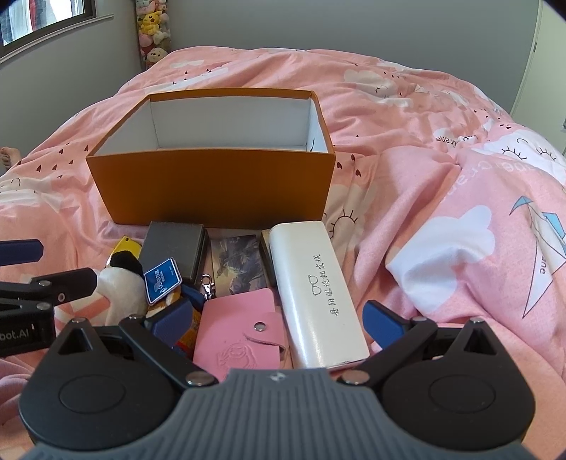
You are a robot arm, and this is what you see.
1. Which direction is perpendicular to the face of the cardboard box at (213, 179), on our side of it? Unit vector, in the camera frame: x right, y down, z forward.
(0.01, 0.72, -0.70)
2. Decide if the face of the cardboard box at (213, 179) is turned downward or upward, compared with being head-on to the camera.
Down.
